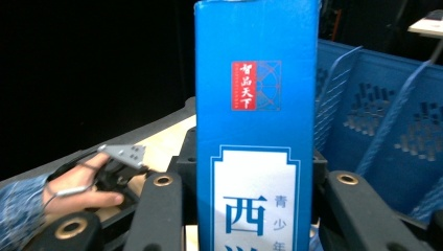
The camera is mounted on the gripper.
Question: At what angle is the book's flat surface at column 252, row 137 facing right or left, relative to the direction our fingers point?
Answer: Left by 7 degrees.

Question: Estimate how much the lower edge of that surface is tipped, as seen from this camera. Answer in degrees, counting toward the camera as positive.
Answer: -12

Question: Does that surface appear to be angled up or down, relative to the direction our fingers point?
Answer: Up.

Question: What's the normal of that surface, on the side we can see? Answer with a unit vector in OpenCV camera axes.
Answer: (-0.12, 0.16, -0.98)

